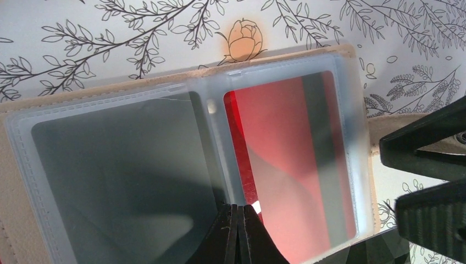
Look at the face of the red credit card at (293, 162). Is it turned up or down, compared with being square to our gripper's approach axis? Up
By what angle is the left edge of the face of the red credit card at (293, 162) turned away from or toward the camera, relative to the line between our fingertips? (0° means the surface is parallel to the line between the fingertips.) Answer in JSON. {"direction": "toward", "degrees": 20}
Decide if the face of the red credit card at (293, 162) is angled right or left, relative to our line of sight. Right
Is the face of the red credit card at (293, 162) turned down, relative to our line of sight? Yep
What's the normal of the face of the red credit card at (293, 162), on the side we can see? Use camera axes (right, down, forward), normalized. [0.32, 0.09, -0.94]
